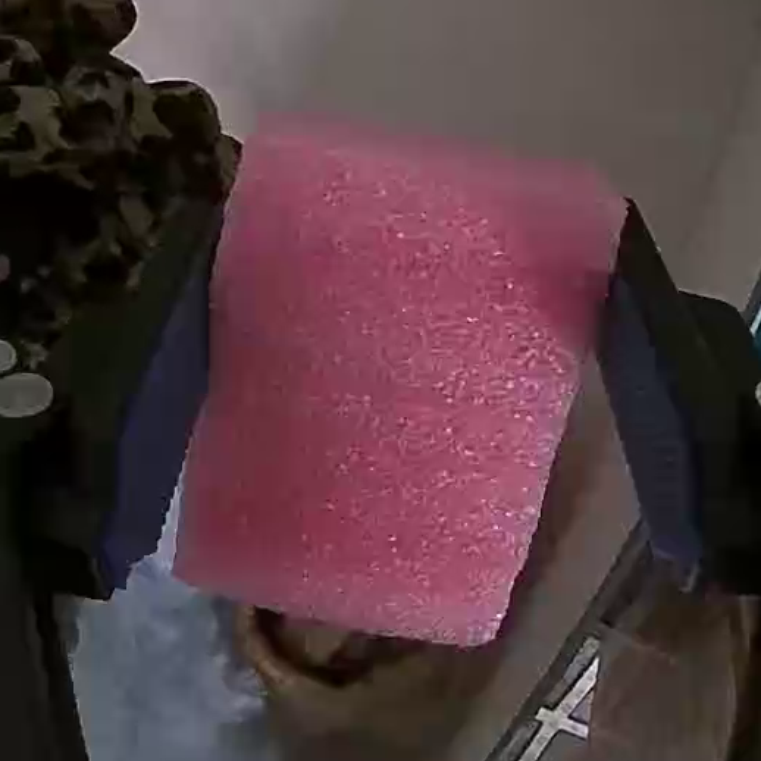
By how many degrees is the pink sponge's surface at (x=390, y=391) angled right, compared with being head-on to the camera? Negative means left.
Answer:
-2
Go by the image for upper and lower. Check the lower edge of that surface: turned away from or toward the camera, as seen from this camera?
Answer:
away from the camera
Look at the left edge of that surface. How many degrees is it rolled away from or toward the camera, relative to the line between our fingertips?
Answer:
1 degree away from the camera
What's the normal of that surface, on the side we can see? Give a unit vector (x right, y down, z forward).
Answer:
(-0.05, 0.29, -0.95)
